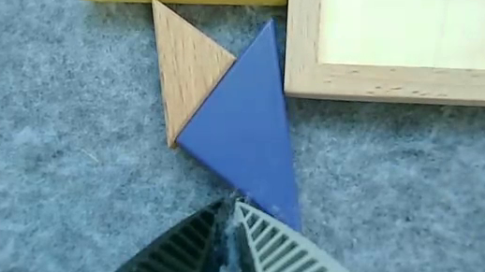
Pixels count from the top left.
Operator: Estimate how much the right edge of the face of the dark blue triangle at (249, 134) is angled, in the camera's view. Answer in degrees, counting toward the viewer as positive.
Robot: 5
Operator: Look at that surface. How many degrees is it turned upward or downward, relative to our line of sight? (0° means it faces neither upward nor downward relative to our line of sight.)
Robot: Upward by 7 degrees
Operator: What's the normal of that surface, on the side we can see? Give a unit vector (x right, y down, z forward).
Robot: x=-0.10, y=-0.11, z=-0.99
